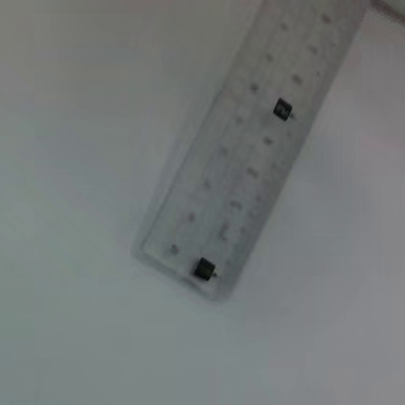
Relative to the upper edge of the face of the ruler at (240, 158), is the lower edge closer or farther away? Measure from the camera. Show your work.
Normal (right, down, forward): [0.56, -0.20, -0.81]
Result: closer
